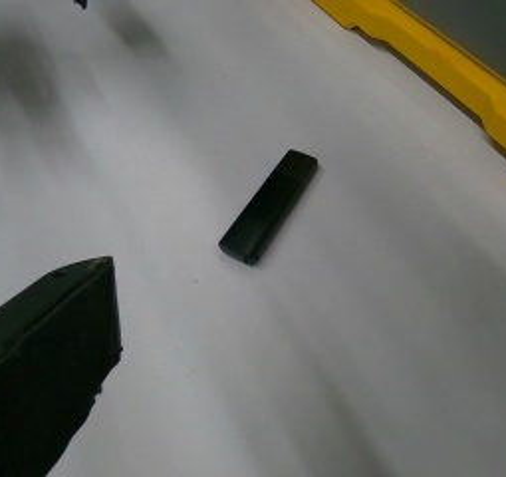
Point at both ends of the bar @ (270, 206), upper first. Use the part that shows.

(308, 153) and (233, 258)

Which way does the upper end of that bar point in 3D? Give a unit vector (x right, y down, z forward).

(0.53, -0.76, 0.38)

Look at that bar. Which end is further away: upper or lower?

the upper end

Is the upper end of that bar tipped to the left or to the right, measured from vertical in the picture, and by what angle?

to the right by 35°

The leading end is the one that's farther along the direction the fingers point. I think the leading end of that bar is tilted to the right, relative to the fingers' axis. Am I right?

yes

